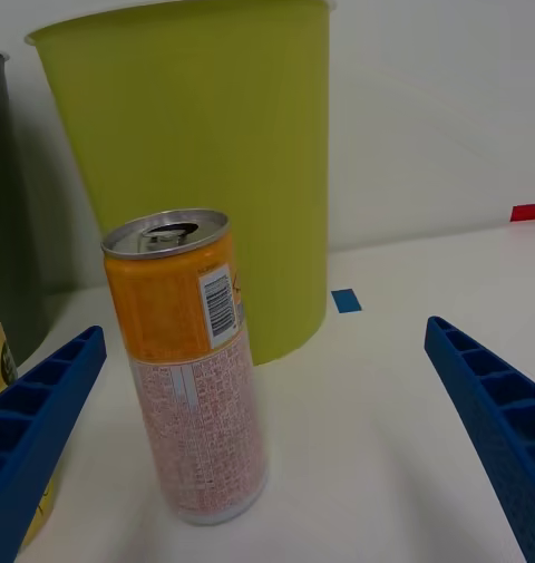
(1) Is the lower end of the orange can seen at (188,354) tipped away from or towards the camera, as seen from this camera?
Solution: away
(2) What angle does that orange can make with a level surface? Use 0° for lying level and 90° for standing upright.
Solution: 90 deg
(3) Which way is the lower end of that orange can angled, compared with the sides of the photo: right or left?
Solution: right
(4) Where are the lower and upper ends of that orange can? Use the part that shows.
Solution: (222,521) and (159,213)
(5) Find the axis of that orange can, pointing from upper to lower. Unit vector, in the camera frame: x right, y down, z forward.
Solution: (0.12, 0.90, 0.43)
